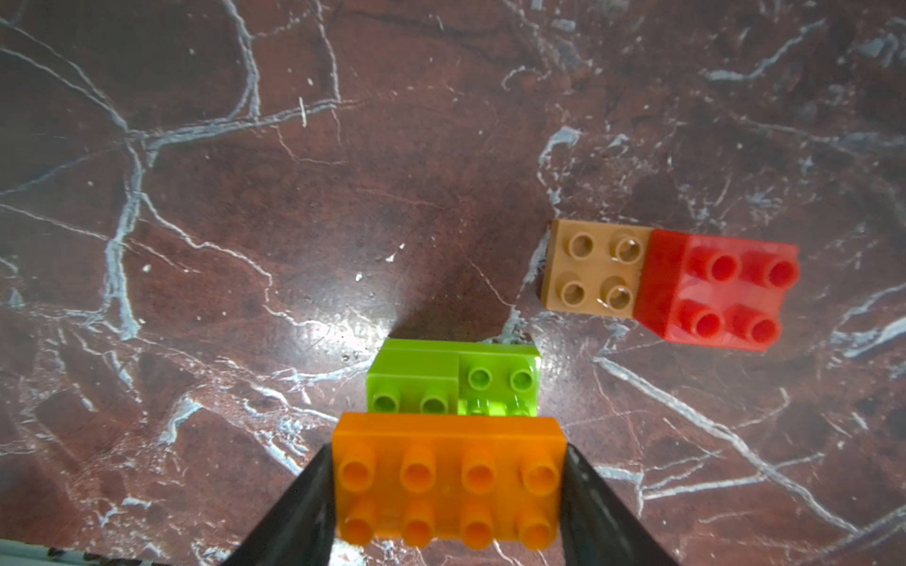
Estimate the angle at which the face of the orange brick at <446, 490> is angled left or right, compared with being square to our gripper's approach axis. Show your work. Normal (right, down, forward): (0.05, 0.13, -0.99)
Fingers: (-0.01, -0.46, 0.89)
Result: Right by 2°.
